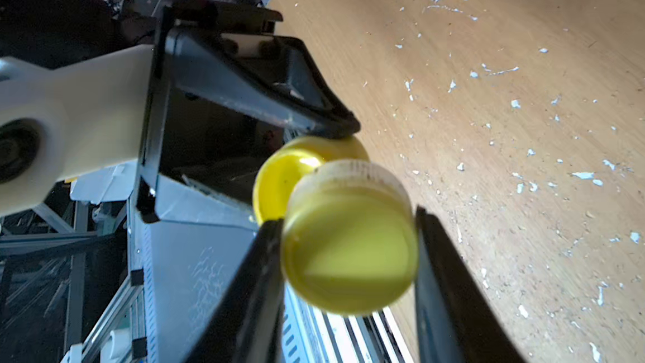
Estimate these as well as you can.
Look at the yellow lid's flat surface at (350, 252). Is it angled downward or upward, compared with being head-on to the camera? down
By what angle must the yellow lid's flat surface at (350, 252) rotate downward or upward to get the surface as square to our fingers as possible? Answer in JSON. {"turn": "down", "degrees": 21}
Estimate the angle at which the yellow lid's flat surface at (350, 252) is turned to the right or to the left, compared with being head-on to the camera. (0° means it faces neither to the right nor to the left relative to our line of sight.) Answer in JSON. {"direction": "left", "degrees": 3}
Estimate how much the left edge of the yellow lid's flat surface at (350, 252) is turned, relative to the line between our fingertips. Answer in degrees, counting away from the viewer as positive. 4
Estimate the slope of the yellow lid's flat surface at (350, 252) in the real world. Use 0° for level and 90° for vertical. 49 deg
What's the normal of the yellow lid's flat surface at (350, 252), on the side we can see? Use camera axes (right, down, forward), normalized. x=-0.10, y=0.45, z=-0.89
